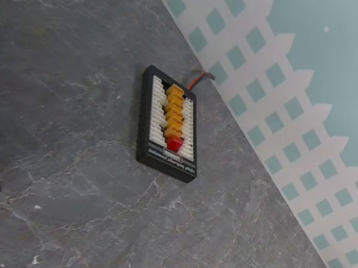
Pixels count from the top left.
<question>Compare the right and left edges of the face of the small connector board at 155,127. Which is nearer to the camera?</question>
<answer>left</answer>
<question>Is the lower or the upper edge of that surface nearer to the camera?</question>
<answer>lower</answer>
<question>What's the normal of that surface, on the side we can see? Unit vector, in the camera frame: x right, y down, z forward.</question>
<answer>(0.56, -0.52, -0.64)</answer>
